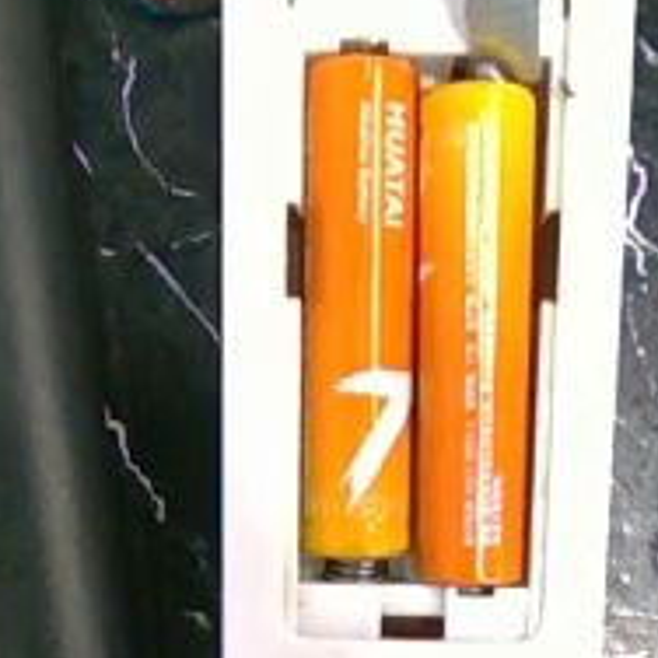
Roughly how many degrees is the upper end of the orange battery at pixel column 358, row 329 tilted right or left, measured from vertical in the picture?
0 degrees
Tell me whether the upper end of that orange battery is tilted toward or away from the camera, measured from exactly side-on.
Away
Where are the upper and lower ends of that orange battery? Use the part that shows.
column 358, row 53 and column 359, row 576
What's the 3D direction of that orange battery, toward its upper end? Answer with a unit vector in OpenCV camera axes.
[0.00, -0.99, 0.16]
